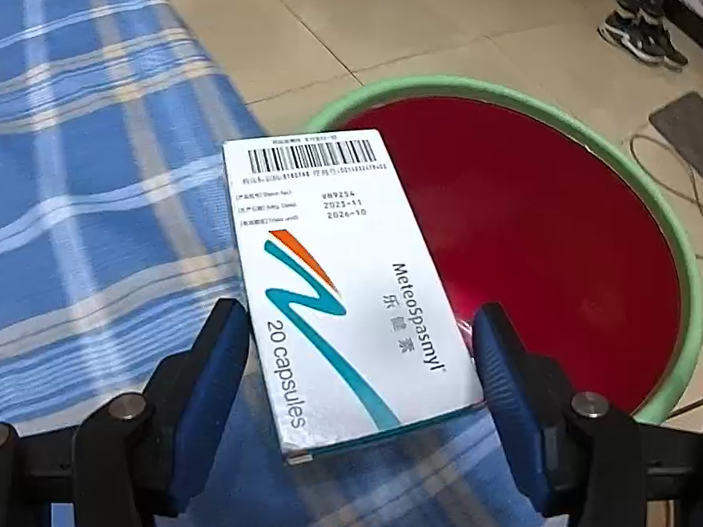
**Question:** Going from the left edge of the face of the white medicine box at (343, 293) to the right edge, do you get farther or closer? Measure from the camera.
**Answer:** Farther.

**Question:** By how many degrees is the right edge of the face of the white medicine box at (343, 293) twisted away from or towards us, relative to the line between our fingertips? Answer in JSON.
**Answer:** {"direction": "away", "degrees": 9}

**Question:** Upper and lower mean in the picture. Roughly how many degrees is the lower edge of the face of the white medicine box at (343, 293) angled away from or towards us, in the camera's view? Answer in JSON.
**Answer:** {"direction": "towards", "degrees": 23}

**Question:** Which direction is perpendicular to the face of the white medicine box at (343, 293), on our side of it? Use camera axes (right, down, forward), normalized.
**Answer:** (0.14, -0.44, -0.88)

